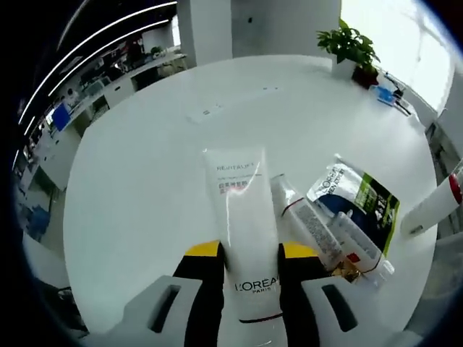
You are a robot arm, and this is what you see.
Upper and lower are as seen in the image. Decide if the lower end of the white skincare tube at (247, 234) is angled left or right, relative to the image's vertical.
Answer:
Right.
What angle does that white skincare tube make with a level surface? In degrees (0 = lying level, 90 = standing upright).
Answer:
27 degrees.
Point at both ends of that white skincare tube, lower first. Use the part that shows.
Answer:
(262, 321) and (233, 145)
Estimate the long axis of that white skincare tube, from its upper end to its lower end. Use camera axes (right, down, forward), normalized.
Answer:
[0.13, 0.97, -0.19]
